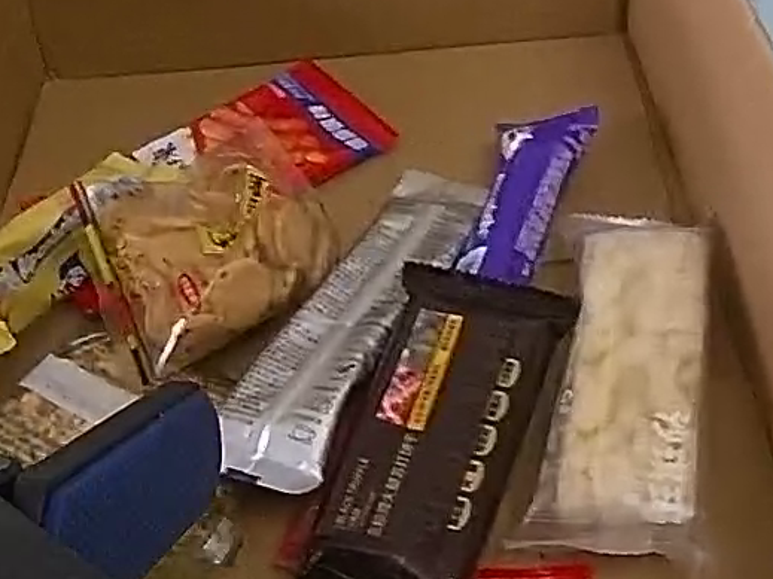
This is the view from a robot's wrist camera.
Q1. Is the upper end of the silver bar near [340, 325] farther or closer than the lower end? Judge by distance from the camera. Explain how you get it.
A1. Ends: upper [449, 168]; lower [234, 482]
Axis, lower to upper (right, down, forward): [0.38, -0.57, 0.72]
Result: Farther.

